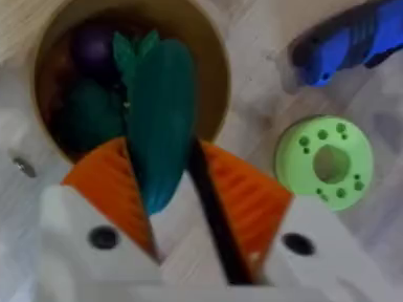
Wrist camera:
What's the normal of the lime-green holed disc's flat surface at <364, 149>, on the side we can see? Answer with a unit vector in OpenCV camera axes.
x=0.43, y=-0.01, z=-0.90
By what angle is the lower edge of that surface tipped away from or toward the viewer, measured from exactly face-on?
1° toward the viewer
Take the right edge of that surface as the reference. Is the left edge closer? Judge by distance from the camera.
yes
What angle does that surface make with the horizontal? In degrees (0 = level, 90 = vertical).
1°
